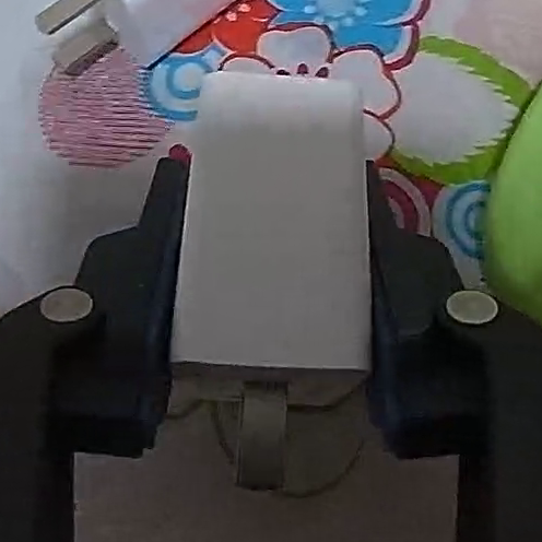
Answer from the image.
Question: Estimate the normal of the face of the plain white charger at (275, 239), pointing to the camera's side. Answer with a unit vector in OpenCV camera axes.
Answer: x=0.07, y=-0.31, z=-0.95

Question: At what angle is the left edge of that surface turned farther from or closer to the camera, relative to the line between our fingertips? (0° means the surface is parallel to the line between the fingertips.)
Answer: 2 deg closer.

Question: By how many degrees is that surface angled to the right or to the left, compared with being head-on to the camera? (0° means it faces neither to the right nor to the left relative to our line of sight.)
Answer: 5 deg right.

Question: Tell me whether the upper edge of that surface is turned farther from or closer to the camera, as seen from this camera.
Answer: Farther.

